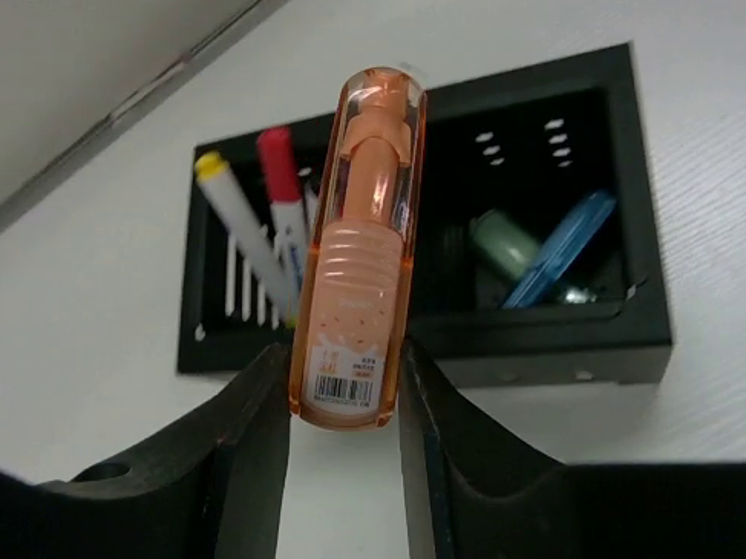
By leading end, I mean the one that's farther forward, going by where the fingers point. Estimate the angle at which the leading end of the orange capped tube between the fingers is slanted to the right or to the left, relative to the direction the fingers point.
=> Right by 9°
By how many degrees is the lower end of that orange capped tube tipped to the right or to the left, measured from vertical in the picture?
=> Left by 8°
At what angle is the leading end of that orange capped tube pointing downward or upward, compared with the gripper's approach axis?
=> Up by 32°
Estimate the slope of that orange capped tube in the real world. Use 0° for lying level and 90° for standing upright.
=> 5°
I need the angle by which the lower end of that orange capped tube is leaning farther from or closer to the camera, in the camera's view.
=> Closer by 11°
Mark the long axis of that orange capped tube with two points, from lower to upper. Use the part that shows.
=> (337,430) and (385,66)
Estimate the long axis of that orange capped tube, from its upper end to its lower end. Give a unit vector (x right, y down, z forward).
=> (-0.13, 0.98, -0.13)
